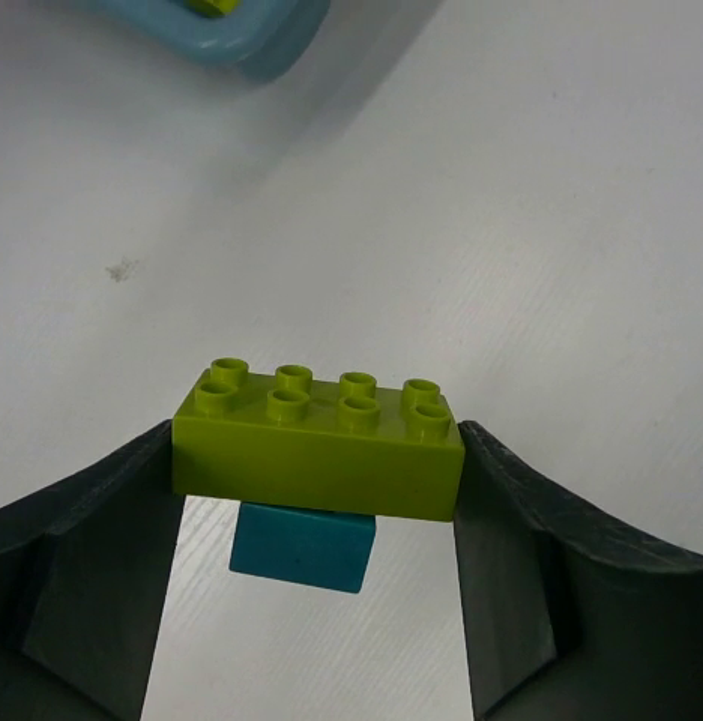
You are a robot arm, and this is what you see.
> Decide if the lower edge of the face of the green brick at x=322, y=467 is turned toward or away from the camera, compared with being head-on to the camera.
away
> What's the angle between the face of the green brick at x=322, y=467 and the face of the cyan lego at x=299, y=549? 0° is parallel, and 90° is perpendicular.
2 degrees
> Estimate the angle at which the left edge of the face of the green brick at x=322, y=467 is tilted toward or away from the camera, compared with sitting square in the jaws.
1 degree away
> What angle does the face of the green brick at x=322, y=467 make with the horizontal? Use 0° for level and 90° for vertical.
30 degrees
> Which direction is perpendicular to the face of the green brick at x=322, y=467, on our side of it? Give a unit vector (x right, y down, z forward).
(0.01, 0.31, -0.95)
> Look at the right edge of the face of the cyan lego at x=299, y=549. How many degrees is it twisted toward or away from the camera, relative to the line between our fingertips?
1 degree toward
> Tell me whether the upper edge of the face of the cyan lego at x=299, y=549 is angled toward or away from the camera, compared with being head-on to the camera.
toward
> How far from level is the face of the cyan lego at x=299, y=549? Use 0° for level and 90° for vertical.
32 degrees
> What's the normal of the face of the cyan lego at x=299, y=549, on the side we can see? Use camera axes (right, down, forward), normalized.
(0.01, 0.34, -0.94)
